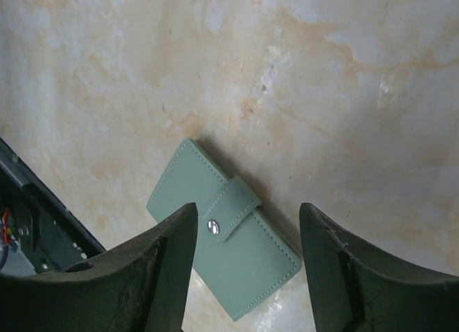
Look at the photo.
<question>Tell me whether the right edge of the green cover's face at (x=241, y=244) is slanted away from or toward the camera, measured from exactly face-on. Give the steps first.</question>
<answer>Normal (right, down, forward): [-0.60, 0.19, -0.77]
Result: toward</answer>
